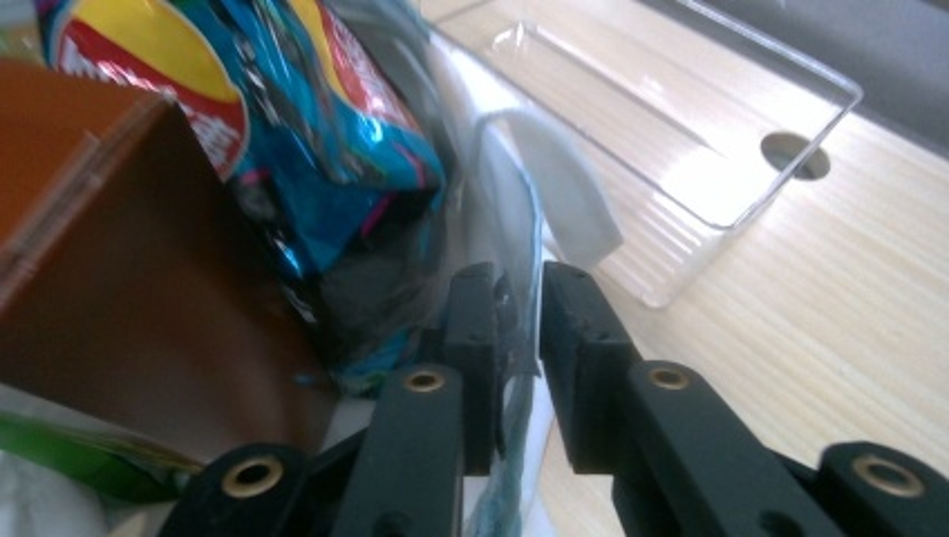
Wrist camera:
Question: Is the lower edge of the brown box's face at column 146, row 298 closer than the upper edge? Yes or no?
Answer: No.

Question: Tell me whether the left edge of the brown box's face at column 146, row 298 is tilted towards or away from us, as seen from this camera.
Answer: Towards.

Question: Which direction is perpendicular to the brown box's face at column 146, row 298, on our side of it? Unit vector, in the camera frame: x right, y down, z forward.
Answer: (0.96, 0.28, -0.07)

